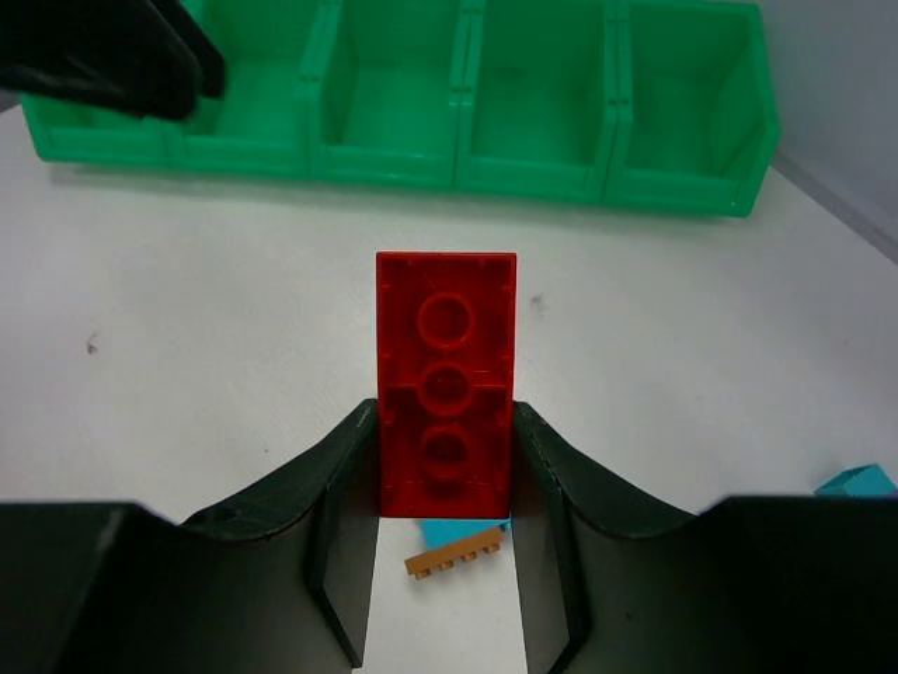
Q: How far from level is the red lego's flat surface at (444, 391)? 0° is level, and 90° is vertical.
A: 29 deg.
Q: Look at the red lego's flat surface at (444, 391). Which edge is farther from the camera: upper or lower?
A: Lower.
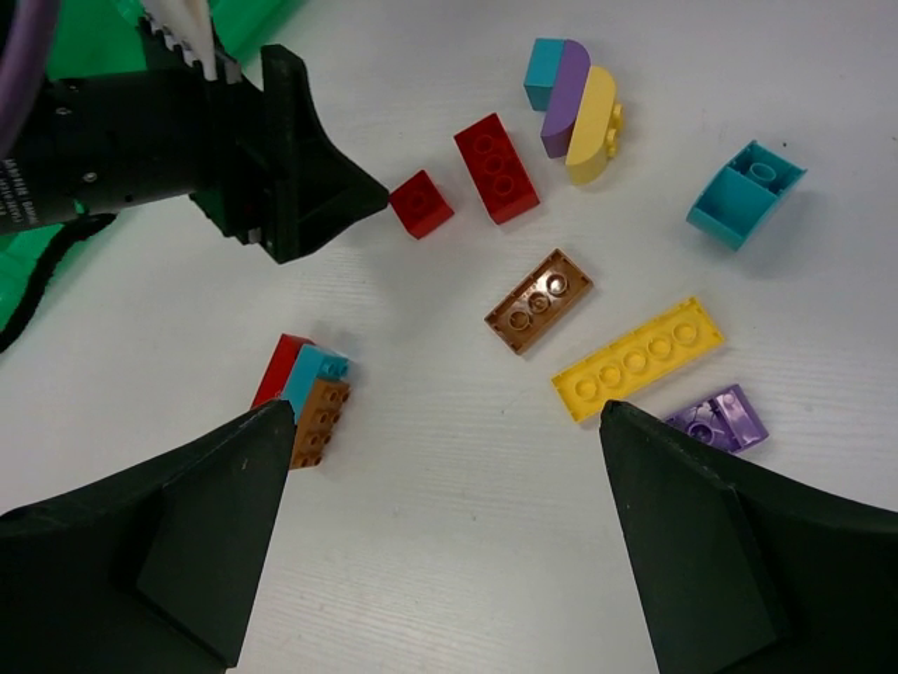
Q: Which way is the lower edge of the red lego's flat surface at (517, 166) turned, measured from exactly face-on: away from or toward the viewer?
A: Toward.
